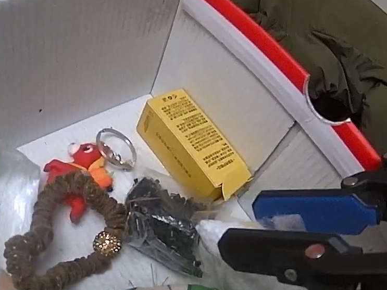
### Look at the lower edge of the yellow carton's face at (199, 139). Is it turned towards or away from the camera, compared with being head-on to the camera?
Towards.

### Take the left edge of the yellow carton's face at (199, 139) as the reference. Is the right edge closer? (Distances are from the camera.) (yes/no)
No.

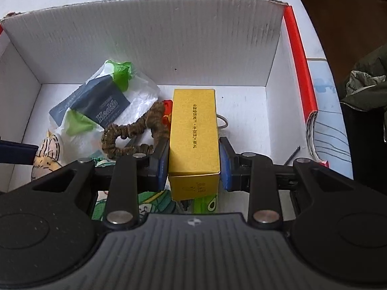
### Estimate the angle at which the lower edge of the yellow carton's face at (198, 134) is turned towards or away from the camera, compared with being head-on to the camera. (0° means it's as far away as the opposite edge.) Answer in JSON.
{"direction": "towards", "degrees": 35}

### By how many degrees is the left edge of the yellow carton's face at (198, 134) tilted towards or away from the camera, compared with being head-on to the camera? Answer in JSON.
{"direction": "towards", "degrees": 1}

